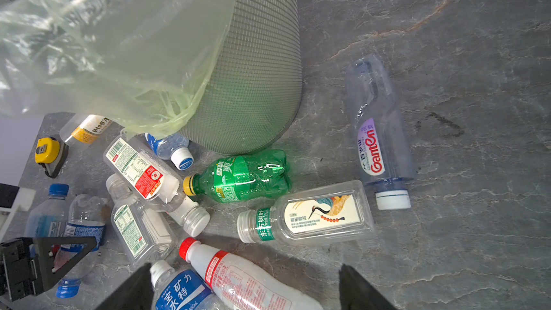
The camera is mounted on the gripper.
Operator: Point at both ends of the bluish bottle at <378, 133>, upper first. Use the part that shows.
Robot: <361, 58> and <396, 209>
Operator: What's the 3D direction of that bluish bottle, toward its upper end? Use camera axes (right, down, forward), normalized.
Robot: (-0.09, -0.95, 0.30)
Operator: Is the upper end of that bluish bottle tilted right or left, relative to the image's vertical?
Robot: Left
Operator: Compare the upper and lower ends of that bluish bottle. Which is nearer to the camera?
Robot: The lower end
